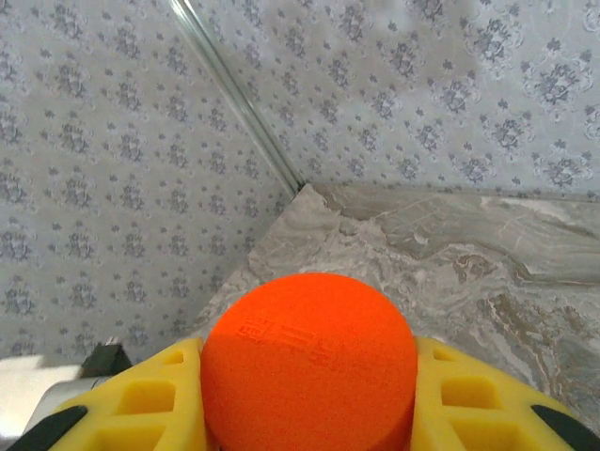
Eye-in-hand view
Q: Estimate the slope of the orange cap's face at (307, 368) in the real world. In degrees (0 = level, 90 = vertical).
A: 24 degrees
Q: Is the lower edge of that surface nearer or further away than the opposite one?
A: nearer
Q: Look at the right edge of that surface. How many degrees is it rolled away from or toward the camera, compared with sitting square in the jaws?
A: 2 degrees toward
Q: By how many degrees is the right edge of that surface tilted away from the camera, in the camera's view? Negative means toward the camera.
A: -3
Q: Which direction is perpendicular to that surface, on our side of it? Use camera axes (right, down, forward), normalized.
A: [-0.06, -0.74, -0.67]
